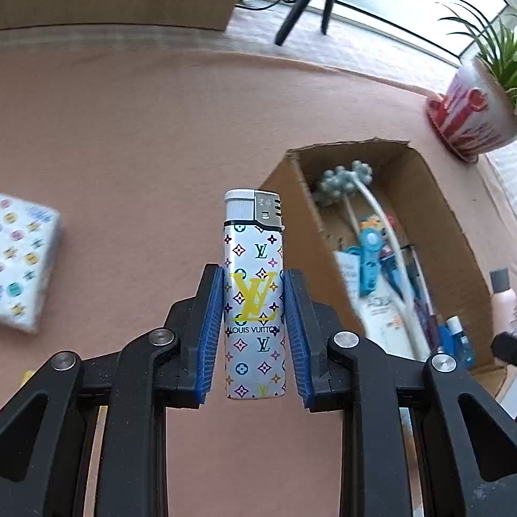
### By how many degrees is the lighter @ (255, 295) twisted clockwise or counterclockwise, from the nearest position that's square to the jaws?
1° CCW

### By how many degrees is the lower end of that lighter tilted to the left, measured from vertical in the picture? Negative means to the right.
-1

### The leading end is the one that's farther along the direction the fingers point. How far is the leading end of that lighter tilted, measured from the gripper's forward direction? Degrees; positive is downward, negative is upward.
-52

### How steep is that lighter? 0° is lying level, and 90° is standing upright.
9°

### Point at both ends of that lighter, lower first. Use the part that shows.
(256, 399) and (253, 189)

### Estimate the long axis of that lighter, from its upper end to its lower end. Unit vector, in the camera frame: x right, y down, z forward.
x=0.02, y=0.98, z=-0.19

